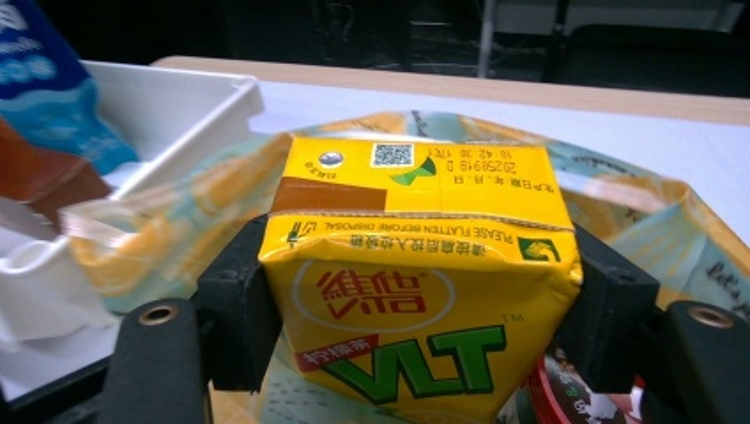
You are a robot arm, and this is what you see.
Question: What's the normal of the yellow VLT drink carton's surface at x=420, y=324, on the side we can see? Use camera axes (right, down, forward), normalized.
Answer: [-0.08, 0.59, -0.81]

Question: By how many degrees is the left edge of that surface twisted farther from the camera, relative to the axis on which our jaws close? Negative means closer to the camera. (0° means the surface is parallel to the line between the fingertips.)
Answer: 5

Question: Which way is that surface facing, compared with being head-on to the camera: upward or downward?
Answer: down

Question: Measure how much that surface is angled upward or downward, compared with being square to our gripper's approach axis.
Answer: 18 deg down

